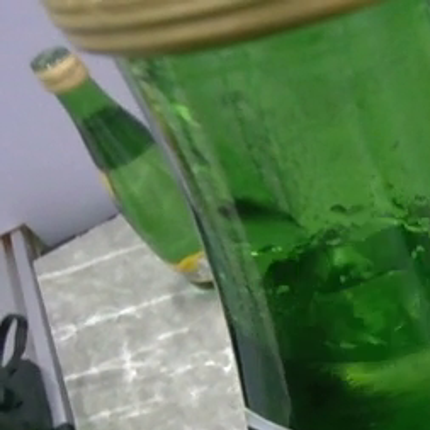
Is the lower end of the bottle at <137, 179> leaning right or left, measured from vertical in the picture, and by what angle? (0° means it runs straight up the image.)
Right by 33 degrees.
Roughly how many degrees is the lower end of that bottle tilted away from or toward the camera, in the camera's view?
Away by 16 degrees.
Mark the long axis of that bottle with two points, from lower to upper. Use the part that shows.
<206, 288> and <52, 48>
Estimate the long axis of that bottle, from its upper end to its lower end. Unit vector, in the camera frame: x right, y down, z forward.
x=0.42, y=0.85, z=0.33
